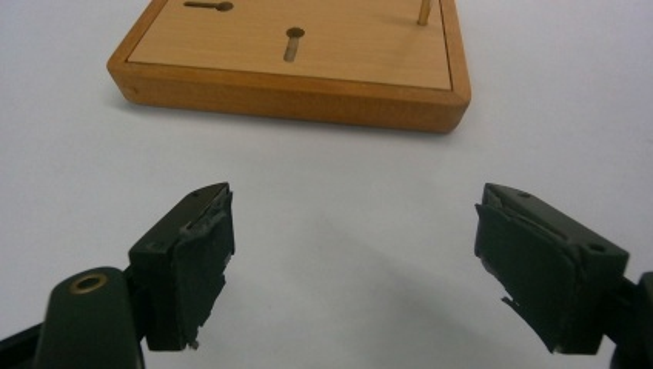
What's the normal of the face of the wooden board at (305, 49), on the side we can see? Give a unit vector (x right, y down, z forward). x=0.02, y=-0.53, z=-0.85
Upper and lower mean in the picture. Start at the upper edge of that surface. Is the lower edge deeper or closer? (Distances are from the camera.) Closer.
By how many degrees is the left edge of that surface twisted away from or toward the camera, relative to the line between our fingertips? 1° toward.
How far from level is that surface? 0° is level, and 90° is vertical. 1°.
